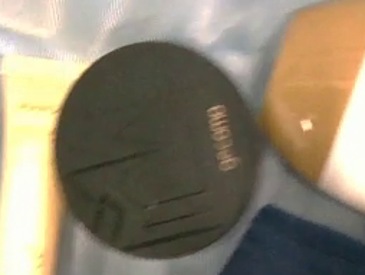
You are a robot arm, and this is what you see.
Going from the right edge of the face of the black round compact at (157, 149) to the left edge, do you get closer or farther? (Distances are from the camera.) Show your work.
Normal (right, down, forward): [-0.19, -0.15, -0.97]
Result: Farther
